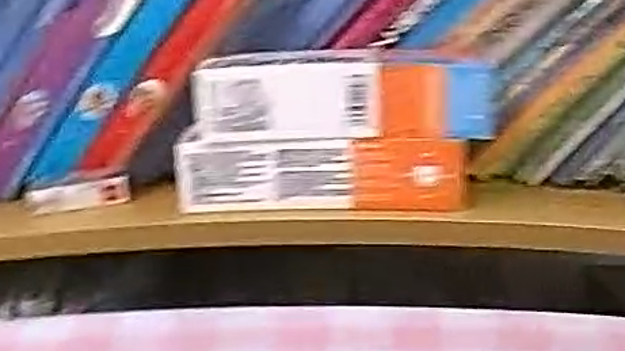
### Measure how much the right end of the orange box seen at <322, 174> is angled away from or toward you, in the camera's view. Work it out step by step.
Ends: right <467, 179>; left <177, 177>
Axis, left to right (right, down, forward): (1.00, 0.00, -0.05)
Result: Toward by 2 degrees.

